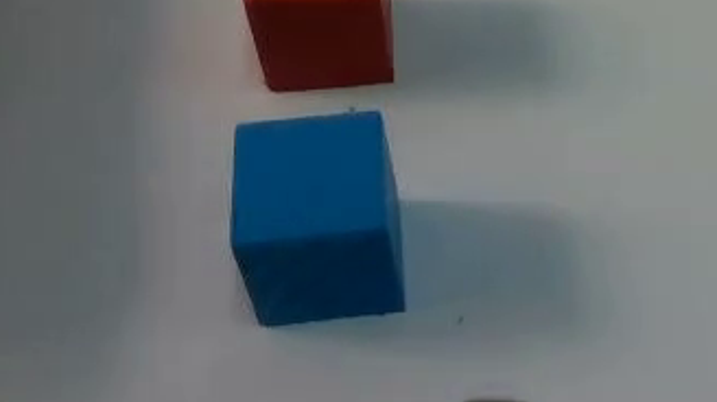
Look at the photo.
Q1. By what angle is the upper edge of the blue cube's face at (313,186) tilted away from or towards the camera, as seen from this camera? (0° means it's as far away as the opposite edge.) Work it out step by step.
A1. Normal (right, down, forward): [-0.13, -0.58, -0.80]
Result: Away by 37°

